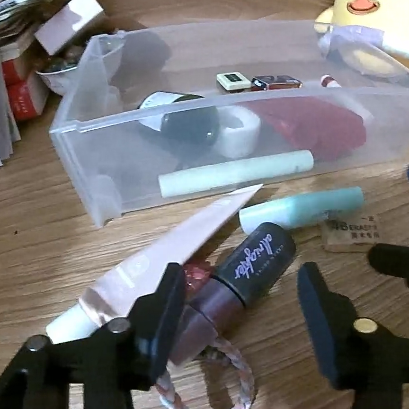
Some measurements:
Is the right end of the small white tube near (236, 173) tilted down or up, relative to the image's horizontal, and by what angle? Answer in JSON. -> {"direction": "up", "degrees": 11}
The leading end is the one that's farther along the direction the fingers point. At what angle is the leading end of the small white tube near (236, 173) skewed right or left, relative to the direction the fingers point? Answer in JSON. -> {"direction": "right", "degrees": 74}
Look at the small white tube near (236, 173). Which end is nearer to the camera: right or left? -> left
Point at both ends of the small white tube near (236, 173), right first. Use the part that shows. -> (313, 158) and (159, 188)
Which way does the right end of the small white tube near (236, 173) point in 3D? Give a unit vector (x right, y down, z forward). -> [0.97, -0.21, 0.10]
